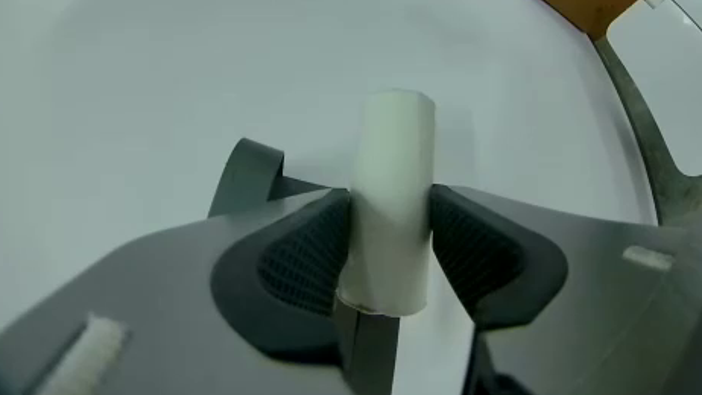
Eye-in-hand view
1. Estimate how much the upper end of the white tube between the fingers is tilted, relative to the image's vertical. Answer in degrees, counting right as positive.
5
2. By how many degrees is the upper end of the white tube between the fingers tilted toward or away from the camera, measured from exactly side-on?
Toward by 14 deg
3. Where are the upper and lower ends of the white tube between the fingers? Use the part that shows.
(x=401, y=90) and (x=380, y=316)
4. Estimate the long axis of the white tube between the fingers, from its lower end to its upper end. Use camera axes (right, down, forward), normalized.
[0.10, -0.97, -0.21]
